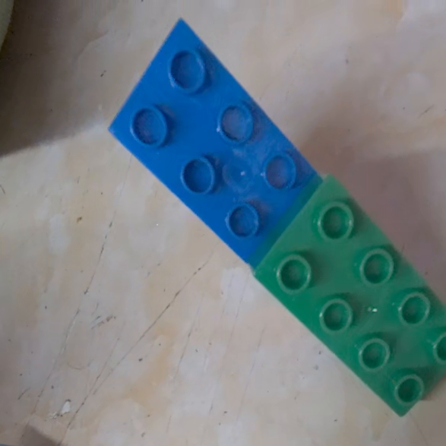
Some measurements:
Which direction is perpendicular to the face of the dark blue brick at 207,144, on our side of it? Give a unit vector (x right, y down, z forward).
(0.02, 0.01, -1.00)
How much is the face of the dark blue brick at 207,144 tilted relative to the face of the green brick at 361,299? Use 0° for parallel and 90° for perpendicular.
4°
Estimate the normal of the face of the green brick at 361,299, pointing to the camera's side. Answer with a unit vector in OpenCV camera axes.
(0.05, 0.07, -1.00)
